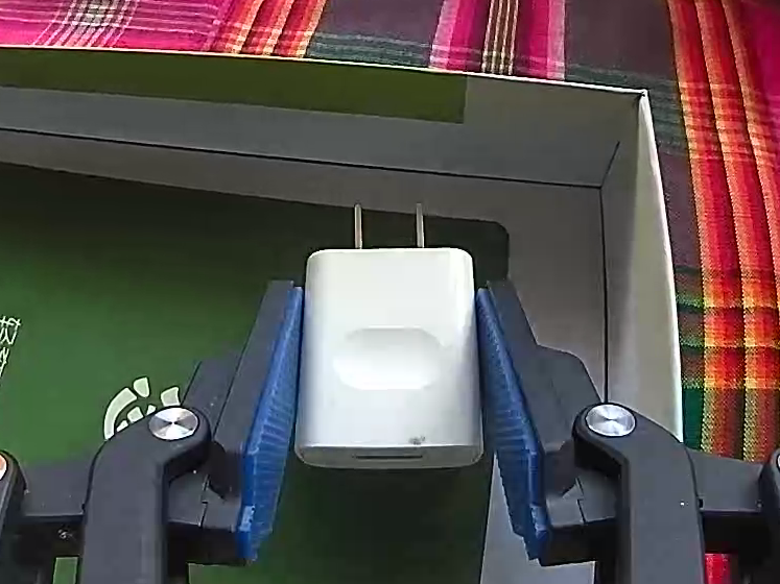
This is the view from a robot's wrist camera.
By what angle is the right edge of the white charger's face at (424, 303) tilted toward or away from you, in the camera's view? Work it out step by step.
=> Normal (right, down, forward): x=-0.01, y=-0.46, z=-0.89
Result: 2 deg away from me.
